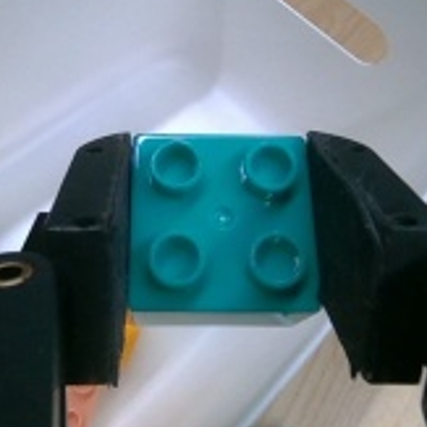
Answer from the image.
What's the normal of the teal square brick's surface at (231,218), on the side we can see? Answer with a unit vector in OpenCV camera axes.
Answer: (0.06, -0.23, -0.97)
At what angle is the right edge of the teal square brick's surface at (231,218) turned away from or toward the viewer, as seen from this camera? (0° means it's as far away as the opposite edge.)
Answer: 6° away from the viewer
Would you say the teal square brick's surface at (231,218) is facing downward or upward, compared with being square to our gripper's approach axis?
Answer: upward
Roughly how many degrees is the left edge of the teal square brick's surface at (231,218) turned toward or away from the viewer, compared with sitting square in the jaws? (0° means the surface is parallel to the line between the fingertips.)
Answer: 1° away from the viewer
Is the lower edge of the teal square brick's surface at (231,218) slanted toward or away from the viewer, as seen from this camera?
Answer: toward the viewer
